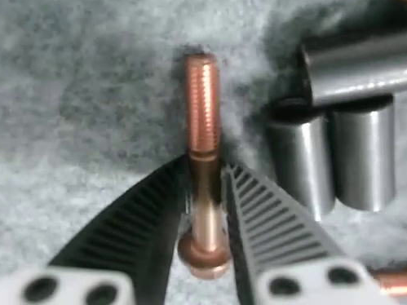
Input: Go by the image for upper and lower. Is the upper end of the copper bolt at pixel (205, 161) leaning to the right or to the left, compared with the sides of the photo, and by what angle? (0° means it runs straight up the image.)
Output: left by 1 deg
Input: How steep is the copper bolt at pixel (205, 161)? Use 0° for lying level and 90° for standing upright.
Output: 4 deg
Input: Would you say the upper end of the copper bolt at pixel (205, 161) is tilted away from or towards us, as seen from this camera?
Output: towards
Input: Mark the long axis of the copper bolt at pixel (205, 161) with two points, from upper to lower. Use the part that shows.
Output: (203, 54) and (206, 278)
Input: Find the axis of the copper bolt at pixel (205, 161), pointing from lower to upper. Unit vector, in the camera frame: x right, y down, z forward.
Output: x=-0.02, y=-0.85, z=-0.53
